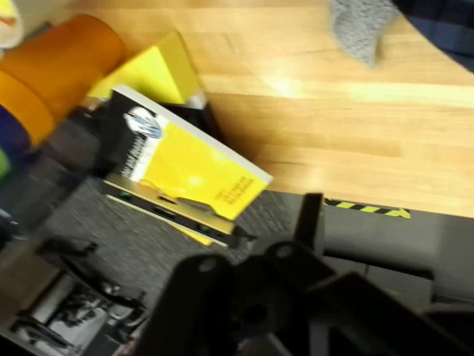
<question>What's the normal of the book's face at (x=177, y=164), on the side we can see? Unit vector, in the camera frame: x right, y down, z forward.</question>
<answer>[-0.42, 0.72, -0.55]</answer>
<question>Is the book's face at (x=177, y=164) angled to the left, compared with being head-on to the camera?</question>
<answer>Yes</answer>
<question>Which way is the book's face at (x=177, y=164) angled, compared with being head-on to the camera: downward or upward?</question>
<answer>Down</answer>
